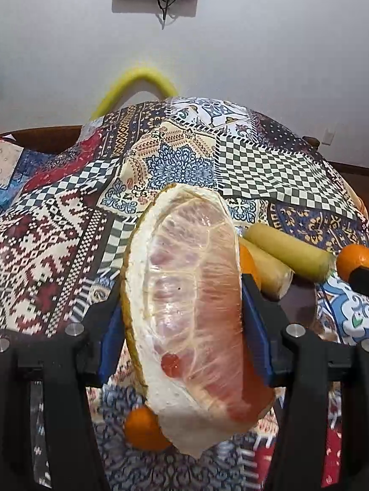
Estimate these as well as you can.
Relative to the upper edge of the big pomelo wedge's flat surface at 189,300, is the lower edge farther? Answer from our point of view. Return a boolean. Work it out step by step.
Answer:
Normal (right, down, forward): x=0.35, y=-0.34, z=-0.87
Result: false
